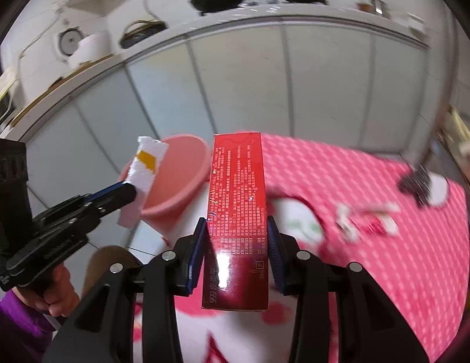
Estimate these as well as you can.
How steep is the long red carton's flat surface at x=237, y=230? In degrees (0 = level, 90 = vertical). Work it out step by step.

Normal (right, down, forward): [-0.11, -0.46, -0.88]
Up: [-0.19, -0.64, -0.74]
Result: 14 deg

